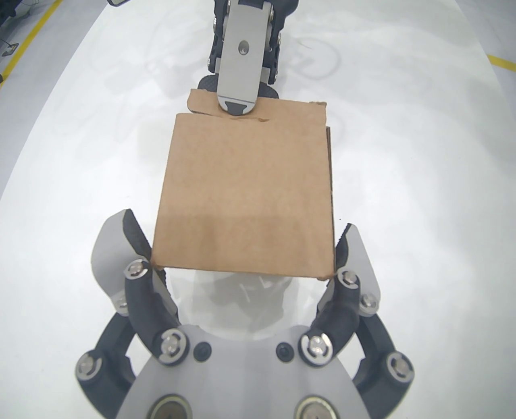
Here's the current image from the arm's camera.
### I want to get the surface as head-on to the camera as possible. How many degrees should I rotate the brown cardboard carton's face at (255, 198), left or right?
turn it 6° left

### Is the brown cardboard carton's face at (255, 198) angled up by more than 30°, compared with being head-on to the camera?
no

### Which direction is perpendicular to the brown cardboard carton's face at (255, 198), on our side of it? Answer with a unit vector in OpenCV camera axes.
[0.12, -0.29, -0.95]

